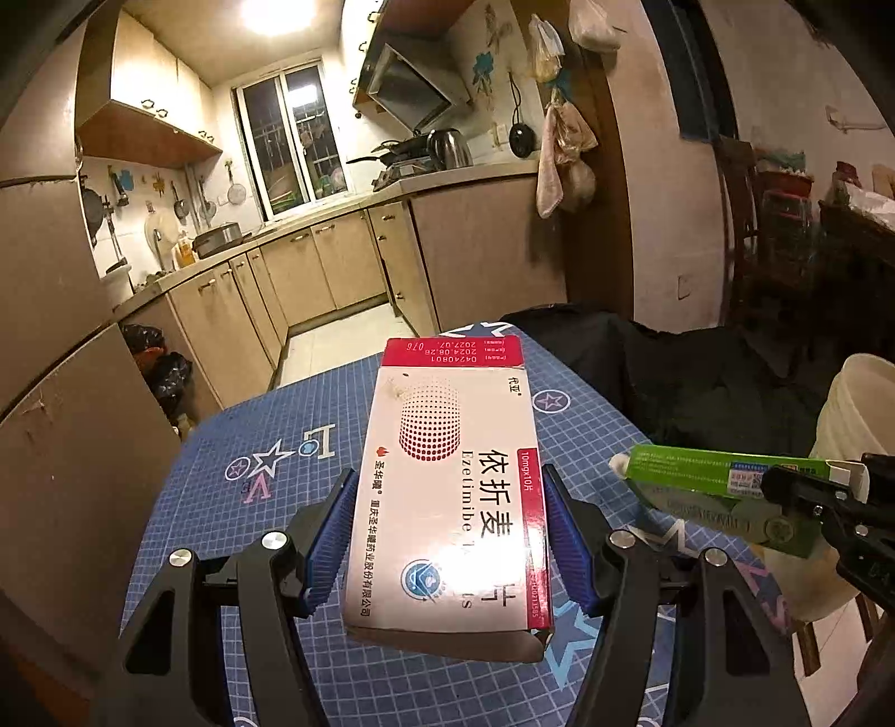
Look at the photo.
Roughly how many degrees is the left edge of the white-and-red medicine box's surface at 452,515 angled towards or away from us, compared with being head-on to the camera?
away by 1 deg
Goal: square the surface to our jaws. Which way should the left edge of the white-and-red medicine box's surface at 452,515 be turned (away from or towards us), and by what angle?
turn it towards us by 3 deg
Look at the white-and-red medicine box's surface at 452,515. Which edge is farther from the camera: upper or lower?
upper
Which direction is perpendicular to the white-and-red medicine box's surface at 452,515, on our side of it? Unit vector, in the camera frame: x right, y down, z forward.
x=-0.04, y=-0.69, z=-0.72
